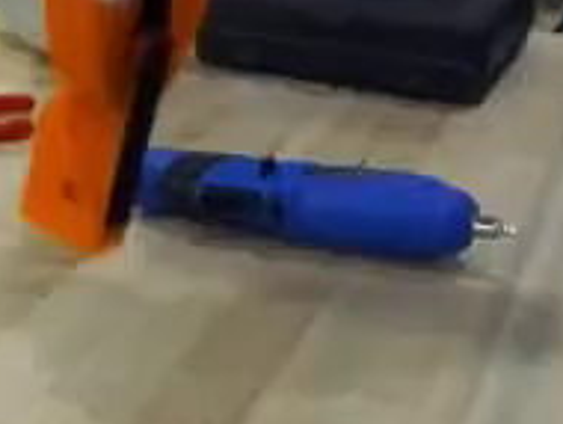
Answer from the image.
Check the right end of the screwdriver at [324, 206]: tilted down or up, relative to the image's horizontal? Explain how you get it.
Ends: right [513, 234]; left [140, 178]
Result: Down.

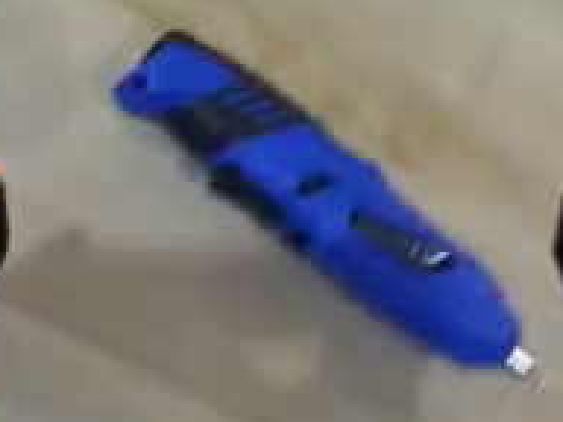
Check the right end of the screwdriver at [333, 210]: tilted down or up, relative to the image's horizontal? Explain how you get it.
Ends: right [532, 376]; left [144, 52]
Result: Down.

